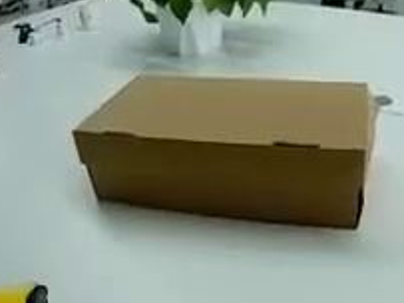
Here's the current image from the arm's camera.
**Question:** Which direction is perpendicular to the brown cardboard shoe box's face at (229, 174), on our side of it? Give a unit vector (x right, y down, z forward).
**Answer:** [-0.34, 0.54, -0.77]

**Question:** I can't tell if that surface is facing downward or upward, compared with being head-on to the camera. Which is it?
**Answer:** Downward

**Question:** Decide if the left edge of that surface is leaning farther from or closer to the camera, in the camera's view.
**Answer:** Farther from the camera

